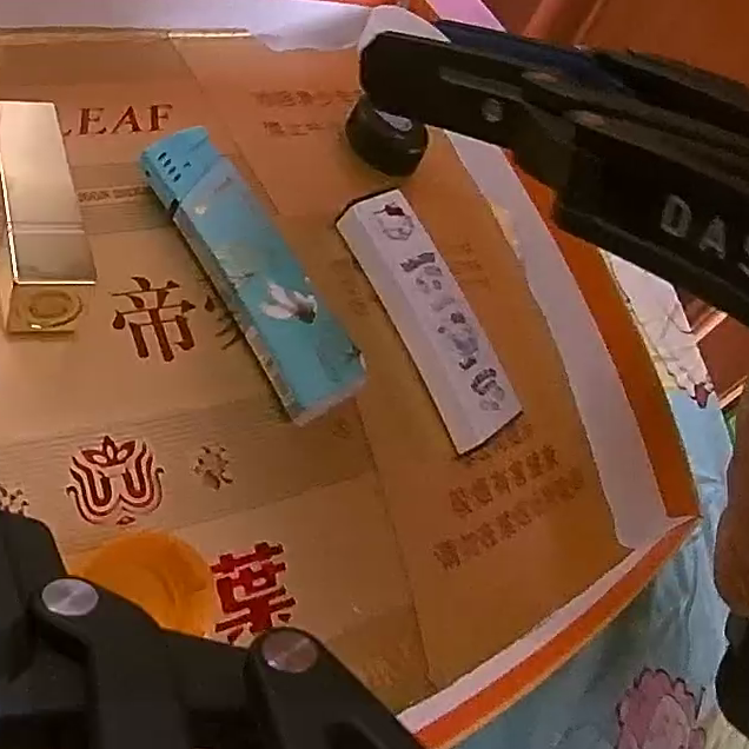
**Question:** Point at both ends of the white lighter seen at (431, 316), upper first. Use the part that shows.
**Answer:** (359, 198) and (494, 439)

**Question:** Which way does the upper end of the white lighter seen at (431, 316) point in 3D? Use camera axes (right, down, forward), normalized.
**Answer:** (-0.51, -0.86, 0.05)

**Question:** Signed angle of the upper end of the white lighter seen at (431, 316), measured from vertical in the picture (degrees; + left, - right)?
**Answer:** 29

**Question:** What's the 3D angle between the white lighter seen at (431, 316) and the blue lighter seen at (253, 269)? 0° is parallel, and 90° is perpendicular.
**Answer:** 2 deg

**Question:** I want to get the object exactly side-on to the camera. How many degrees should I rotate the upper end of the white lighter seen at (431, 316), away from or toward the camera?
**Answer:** turn it 4 deg toward the camera

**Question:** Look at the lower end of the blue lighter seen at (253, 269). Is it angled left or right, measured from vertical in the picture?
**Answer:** right

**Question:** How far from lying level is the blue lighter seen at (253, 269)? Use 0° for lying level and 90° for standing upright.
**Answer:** 3 deg

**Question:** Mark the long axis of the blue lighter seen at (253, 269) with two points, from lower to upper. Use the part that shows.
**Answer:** (335, 406) and (161, 136)

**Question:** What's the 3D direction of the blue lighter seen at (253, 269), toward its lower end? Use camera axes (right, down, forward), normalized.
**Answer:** (0.54, 0.84, -0.05)

